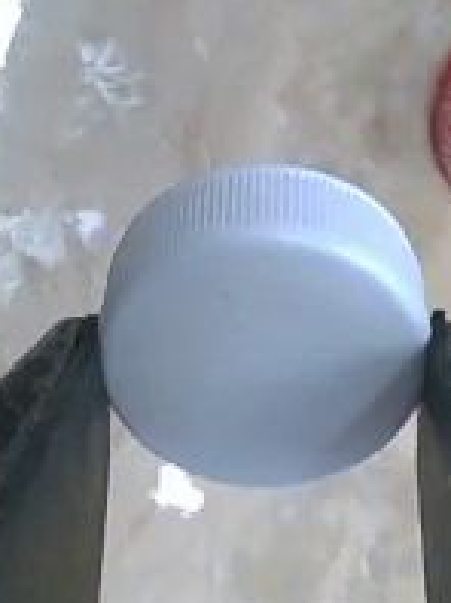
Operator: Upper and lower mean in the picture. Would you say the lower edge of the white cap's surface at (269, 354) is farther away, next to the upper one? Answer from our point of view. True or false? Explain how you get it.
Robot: Normal (right, down, forward): [0.00, 0.56, -0.83]
Result: true
